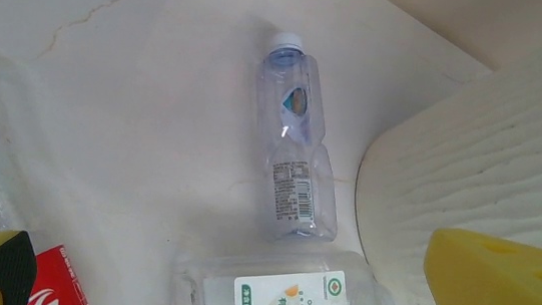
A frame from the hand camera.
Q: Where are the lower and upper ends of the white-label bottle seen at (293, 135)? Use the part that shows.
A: (305, 241) and (282, 33)
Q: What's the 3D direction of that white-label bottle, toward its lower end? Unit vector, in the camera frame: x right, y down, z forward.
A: (0.06, 0.91, -0.41)
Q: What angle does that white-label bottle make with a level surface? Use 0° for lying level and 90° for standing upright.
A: 5 deg
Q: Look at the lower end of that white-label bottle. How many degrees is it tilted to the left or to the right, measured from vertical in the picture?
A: 6 deg to the right
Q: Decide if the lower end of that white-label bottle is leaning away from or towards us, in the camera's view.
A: towards us
